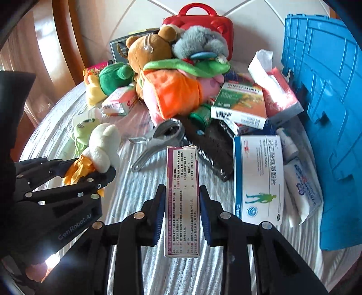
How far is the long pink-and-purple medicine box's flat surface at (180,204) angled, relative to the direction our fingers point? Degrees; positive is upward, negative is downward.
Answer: 39
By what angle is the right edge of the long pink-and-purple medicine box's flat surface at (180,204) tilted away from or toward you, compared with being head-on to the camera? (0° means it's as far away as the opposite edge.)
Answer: toward by 7°
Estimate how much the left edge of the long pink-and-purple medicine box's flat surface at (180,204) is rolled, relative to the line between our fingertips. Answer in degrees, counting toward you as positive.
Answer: -7
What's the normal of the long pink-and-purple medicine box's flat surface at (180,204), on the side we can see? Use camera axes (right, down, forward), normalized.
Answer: [-0.12, -0.45, -0.89]
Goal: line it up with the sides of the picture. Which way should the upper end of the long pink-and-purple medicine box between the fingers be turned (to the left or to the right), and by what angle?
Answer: turn it left by 2°
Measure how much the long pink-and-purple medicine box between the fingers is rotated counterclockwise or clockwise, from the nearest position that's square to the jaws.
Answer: CW by 2°
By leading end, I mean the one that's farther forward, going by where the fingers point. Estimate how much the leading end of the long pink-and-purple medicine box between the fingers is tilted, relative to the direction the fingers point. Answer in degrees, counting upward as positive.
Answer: 51
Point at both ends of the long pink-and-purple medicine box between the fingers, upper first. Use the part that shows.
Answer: (184,145) and (180,258)
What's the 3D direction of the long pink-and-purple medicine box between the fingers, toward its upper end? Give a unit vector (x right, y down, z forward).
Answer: [0.03, -0.90, 0.44]
